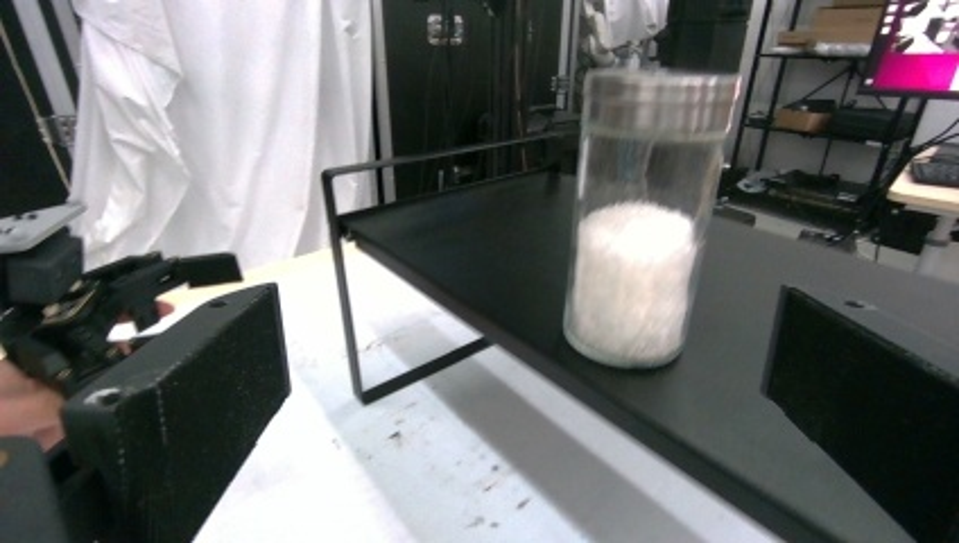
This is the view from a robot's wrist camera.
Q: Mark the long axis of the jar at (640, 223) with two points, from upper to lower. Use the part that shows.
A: (659, 69) and (622, 366)
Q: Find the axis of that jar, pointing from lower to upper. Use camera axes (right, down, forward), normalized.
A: [-0.02, -0.91, -0.41]
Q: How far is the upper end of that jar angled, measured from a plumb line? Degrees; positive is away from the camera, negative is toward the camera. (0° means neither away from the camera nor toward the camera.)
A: 0
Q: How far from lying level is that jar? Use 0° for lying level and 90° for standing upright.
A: 88 degrees
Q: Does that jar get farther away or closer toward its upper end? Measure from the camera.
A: closer
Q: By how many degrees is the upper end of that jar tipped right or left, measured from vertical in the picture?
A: 7 degrees right
